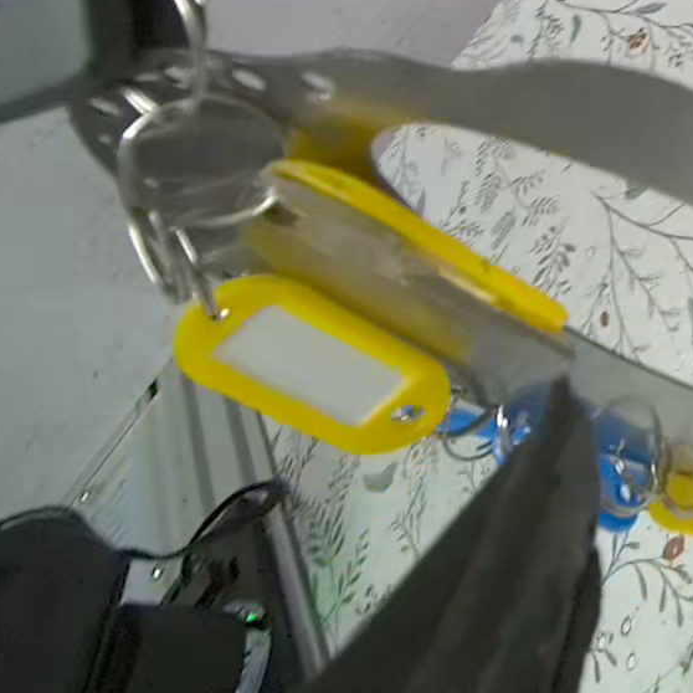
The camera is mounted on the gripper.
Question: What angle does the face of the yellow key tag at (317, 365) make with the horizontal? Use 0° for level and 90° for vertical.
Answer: 77 degrees.

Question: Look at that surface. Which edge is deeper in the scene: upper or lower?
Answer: The lower edge.

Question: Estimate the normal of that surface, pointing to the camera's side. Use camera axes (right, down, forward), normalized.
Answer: (-0.33, 0.79, -0.52)

